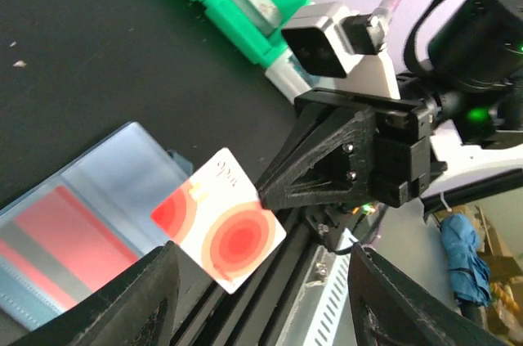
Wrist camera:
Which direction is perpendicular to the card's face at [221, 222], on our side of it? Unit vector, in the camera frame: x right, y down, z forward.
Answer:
x=0.60, y=0.21, z=-0.77
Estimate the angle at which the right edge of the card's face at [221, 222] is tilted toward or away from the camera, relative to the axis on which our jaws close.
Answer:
away from the camera by 38 degrees
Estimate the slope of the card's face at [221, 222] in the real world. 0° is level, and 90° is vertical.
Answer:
35 degrees
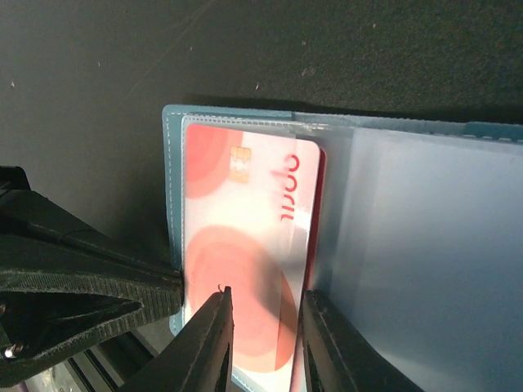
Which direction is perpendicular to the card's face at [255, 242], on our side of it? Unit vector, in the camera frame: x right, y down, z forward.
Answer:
x=-0.62, y=0.13, z=-0.77
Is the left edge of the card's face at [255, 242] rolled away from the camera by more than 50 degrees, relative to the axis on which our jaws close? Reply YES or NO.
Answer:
NO
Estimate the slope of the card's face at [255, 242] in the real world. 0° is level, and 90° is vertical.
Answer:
2 degrees
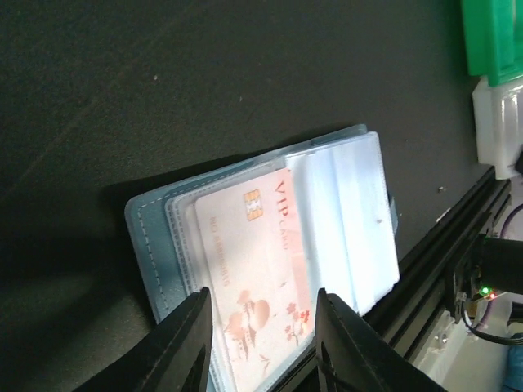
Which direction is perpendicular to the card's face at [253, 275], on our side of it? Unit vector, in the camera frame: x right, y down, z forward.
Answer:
x=0.66, y=0.05, z=-0.75
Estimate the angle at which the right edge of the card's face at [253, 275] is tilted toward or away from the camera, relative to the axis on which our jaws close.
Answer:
away from the camera by 43 degrees
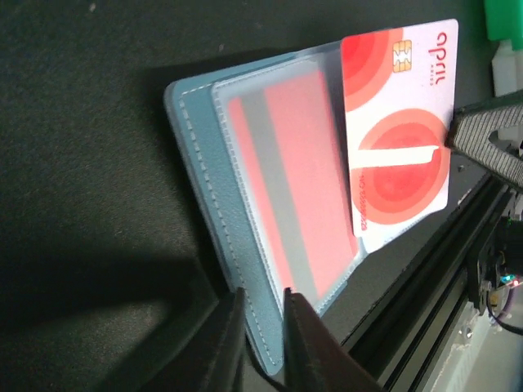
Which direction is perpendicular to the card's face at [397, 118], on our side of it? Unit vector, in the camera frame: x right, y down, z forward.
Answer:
x=0.28, y=0.33, z=-0.90
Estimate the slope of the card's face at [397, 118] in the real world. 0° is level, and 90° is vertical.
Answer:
32 degrees
